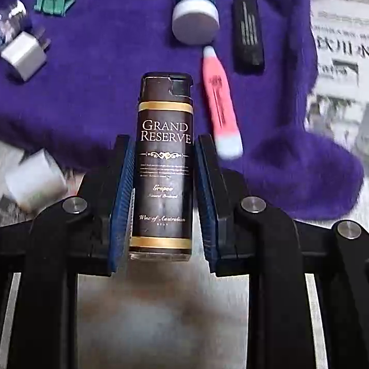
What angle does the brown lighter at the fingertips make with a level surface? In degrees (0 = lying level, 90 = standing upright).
7 deg
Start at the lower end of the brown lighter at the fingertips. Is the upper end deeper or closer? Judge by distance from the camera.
deeper
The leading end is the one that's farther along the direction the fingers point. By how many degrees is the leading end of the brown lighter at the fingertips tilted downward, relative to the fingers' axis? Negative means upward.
-42
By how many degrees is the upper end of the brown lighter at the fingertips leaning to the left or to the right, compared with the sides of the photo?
1 deg to the right
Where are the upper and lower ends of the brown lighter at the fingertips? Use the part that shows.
(x=166, y=72) and (x=163, y=260)
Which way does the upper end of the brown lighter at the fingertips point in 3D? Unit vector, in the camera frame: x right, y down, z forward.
[-0.01, -0.98, 0.20]
